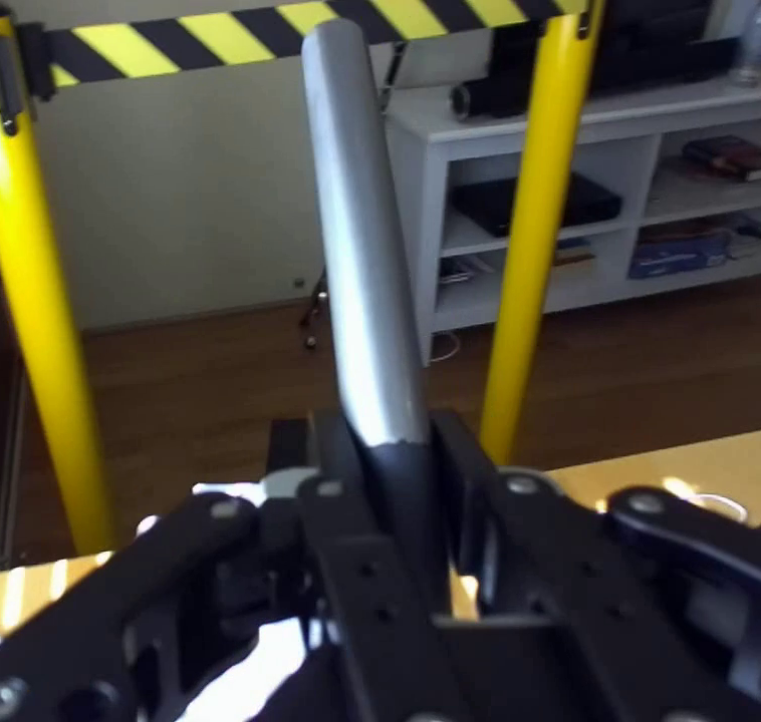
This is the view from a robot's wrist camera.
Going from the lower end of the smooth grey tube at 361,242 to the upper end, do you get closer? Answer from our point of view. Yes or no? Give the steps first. Ends: upper 330,21; lower 389,447
Axis, lower to upper (right, down, forward): (-0.13, -0.96, 0.23)
Result: No.
